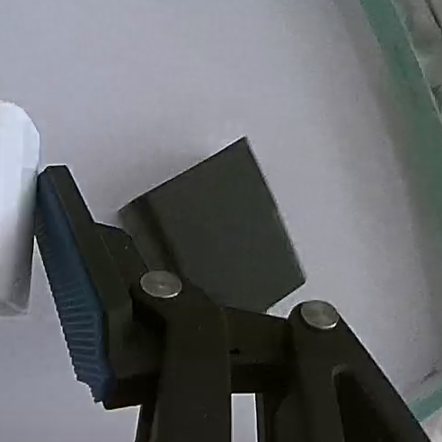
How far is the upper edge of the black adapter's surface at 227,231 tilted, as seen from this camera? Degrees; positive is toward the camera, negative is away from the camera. -3
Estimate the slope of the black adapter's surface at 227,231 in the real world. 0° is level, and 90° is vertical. 5°
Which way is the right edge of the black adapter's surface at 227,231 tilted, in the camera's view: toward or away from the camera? away
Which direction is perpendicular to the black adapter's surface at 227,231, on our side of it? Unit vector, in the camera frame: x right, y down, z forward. [0.33, -0.07, -0.94]
